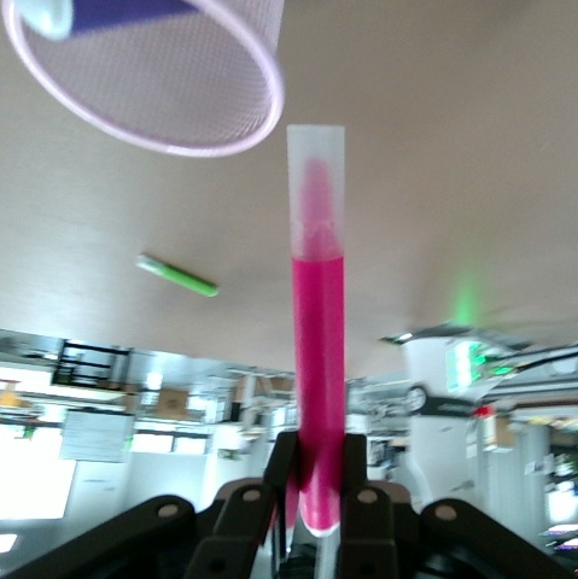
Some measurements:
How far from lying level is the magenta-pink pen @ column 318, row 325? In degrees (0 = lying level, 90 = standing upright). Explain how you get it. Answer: Ends: upper column 314, row 125; lower column 323, row 536
Axis, lower to upper (right, down, forward): [-0.04, -0.95, -0.30]
Up: [-0.11, 0.94, -0.32]
Result: 53°.
